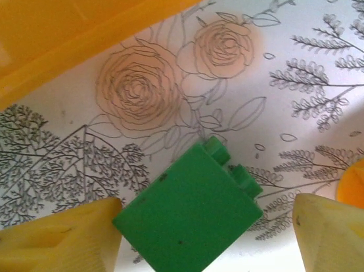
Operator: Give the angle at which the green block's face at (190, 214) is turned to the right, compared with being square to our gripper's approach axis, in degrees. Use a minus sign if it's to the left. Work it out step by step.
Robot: Normal (right, down, forward): (-0.02, 0.06, -1.00)
Fingers: (0.08, -0.51, 0.86)
Result: 5
